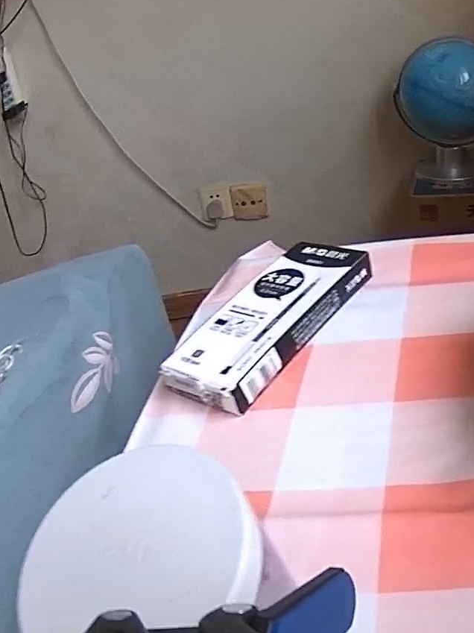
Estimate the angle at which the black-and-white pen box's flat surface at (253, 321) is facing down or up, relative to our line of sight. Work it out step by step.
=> Normal (right, down, forward): (-0.28, -0.81, -0.52)
Result: 56 degrees up
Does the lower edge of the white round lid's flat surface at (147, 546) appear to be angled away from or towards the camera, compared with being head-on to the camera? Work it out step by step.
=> Normal (right, down, forward): (-0.28, -0.81, -0.51)
Result: towards the camera
